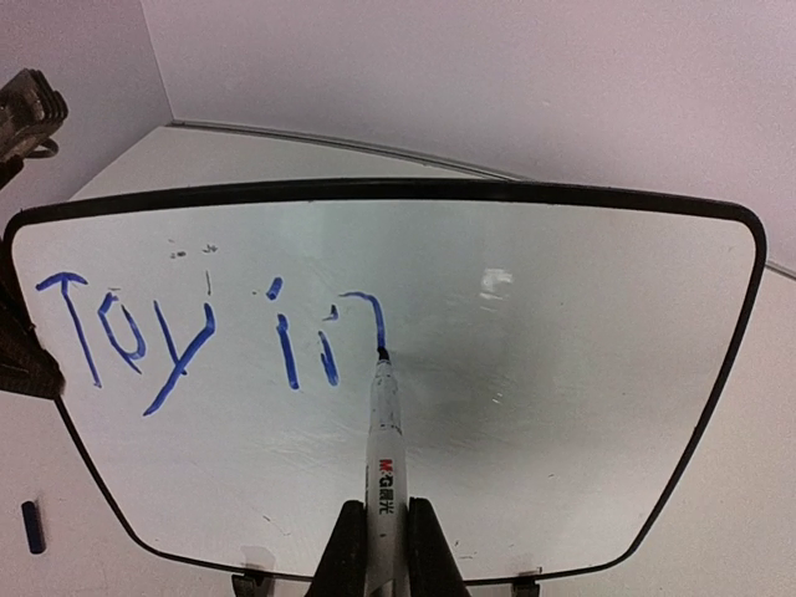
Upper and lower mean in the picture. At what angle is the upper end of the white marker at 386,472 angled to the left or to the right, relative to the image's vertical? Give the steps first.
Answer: Ends: upper 387,347; lower 385,596
Result: 0°.
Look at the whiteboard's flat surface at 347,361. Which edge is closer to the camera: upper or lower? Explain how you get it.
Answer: Normal (right, down, forward): (-0.02, 0.41, -0.91)
Result: Upper.
